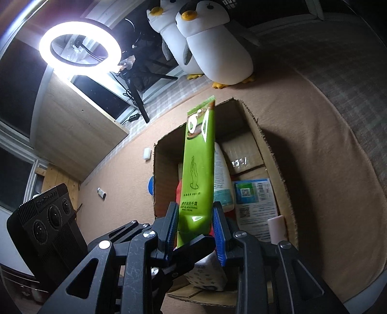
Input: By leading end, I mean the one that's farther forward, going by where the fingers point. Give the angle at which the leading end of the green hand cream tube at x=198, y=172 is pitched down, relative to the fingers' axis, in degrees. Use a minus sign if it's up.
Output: -55
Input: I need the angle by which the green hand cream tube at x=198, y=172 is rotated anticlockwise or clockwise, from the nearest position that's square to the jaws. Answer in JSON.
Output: {"direction": "clockwise", "degrees": 3}
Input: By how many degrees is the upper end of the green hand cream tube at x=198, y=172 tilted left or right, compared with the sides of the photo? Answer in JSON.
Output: {"direction": "right", "degrees": 2}
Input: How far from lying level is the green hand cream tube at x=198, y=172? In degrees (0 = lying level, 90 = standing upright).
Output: 2 degrees
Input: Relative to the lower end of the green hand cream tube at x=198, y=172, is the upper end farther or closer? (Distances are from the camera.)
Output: farther
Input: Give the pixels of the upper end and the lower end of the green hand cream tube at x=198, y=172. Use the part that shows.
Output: x=200, y=95 and x=194, y=248
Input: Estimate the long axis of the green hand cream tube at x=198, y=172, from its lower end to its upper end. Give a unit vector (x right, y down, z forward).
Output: [0.05, -0.91, 0.40]
